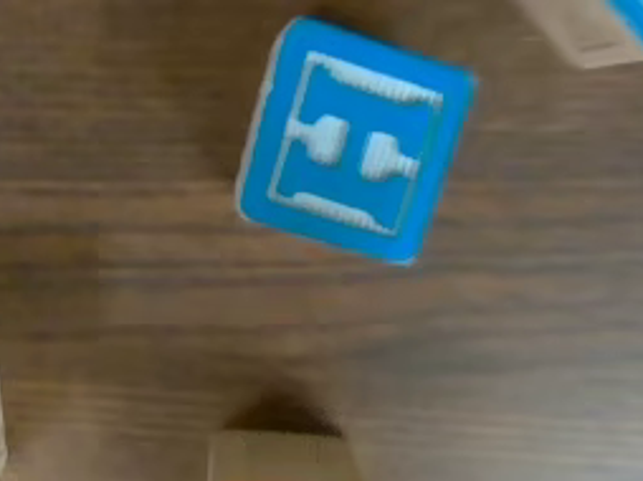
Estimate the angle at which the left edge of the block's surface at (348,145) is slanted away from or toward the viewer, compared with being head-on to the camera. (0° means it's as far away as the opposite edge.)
Toward by 6 degrees
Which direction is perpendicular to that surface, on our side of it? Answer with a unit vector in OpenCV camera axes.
(0.08, 0.13, -0.99)
